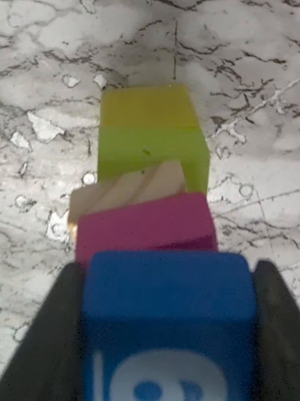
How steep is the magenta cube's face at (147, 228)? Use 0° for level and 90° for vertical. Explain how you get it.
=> Normal (right, down, forward): (-0.15, -0.73, -0.66)
Up: (0.10, 0.56, -0.82)
Result: 83°
